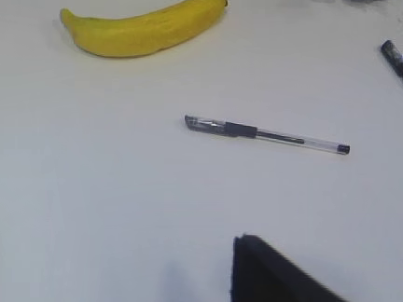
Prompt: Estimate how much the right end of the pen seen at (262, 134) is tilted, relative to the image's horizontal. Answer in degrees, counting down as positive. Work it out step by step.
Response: Ends: right (350, 149); left (184, 121)
Result: 9

